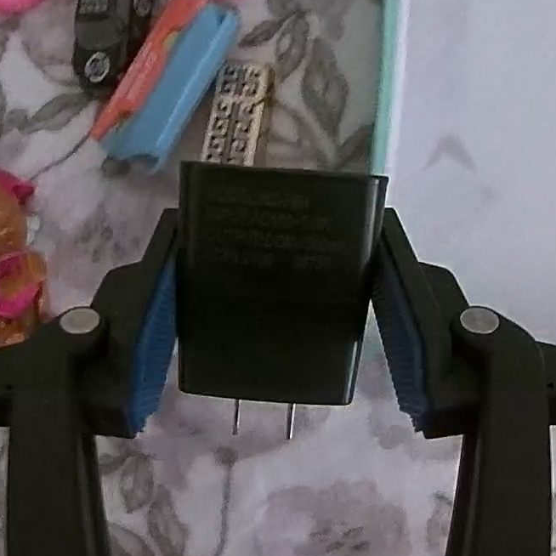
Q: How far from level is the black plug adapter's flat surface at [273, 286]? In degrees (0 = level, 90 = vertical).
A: 20 deg
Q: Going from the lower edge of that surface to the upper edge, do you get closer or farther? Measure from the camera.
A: Closer
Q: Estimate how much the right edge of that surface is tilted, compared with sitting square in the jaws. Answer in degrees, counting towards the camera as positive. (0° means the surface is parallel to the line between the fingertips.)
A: 4
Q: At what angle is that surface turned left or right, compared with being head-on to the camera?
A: 4 deg left
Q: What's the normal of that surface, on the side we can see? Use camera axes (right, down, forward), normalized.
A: x=-0.05, y=0.32, z=-0.95
